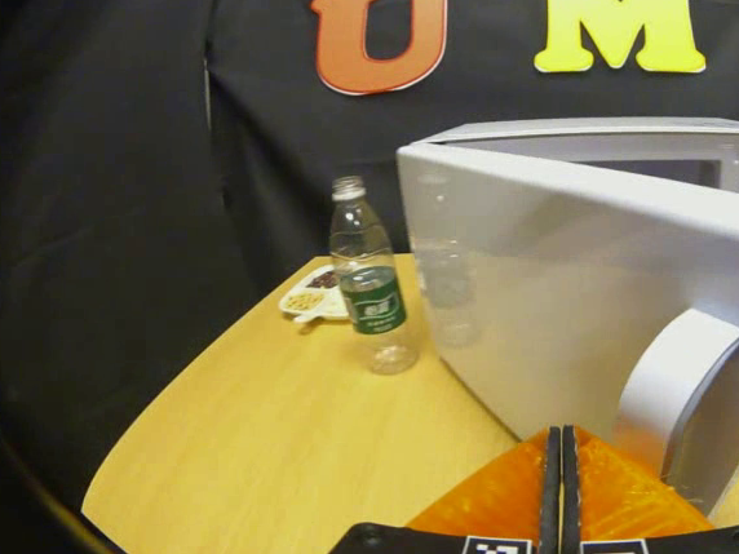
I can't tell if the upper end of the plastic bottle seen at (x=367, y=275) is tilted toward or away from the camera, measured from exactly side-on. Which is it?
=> toward
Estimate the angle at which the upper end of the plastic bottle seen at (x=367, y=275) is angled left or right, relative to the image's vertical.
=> 14° left
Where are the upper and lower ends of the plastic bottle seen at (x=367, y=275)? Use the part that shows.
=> (x=347, y=176) and (x=397, y=372)
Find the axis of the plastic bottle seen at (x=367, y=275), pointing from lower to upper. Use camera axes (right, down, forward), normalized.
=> (-0.22, -0.95, -0.24)
